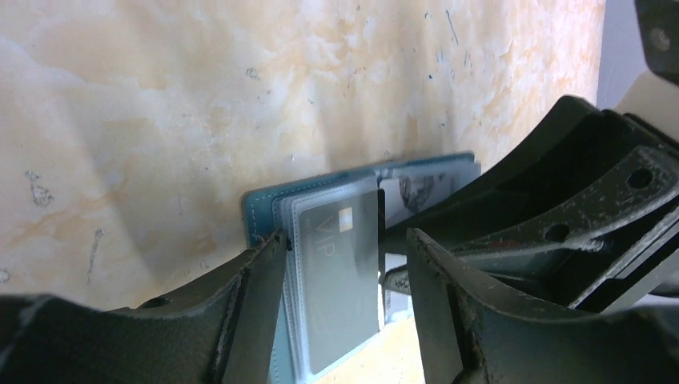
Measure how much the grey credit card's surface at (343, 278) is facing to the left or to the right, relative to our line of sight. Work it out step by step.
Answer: Normal (right, down, forward): (0.63, 0.16, -0.76)
Result: to the right by 43 deg
